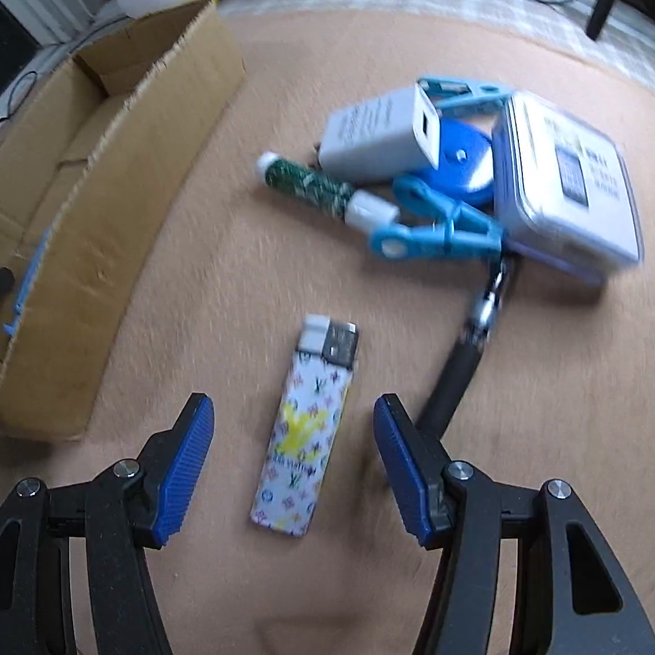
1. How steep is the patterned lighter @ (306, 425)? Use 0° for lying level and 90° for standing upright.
3 deg
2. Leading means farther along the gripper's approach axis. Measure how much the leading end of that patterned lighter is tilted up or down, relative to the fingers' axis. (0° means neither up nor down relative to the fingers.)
64 deg up
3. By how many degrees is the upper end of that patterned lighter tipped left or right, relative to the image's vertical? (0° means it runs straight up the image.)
14 deg right
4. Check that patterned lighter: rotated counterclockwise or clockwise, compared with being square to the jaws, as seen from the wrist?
clockwise
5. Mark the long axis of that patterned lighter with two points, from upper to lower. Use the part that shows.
(330, 317) and (278, 532)
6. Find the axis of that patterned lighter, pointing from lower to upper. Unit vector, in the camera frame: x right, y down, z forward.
[0.21, -0.96, 0.16]
